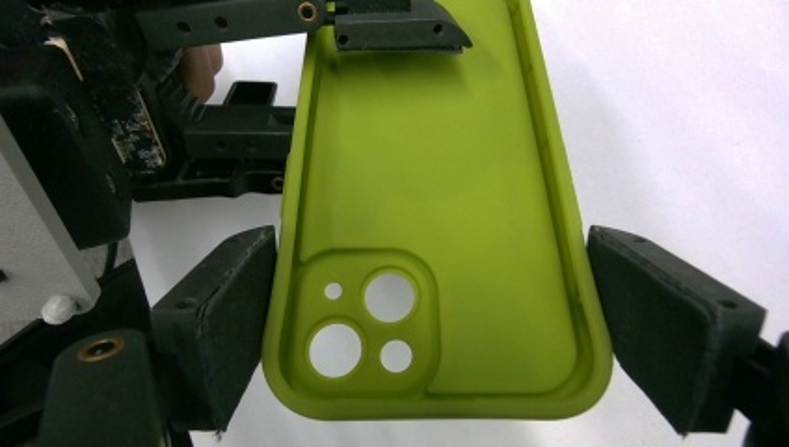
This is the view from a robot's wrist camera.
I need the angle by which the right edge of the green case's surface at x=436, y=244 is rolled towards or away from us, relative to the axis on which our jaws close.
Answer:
0 degrees
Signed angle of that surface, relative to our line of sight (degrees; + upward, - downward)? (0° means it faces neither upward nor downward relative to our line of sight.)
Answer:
21
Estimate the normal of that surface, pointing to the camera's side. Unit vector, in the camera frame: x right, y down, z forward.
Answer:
(0.01, -0.40, -0.91)
